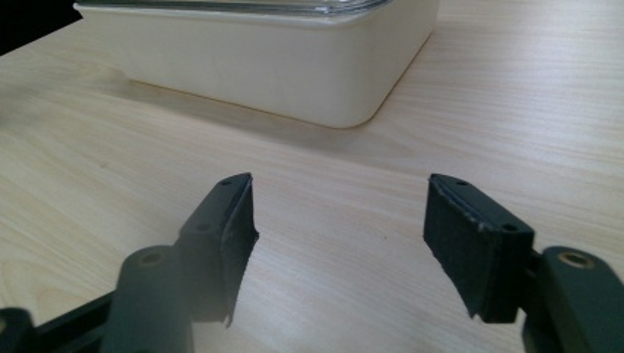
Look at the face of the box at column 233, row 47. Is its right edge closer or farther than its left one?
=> closer
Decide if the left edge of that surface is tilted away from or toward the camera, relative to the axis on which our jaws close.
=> away from the camera
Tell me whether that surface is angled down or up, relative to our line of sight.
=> down
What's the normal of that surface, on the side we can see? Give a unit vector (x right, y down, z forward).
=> [-0.49, 0.72, -0.49]
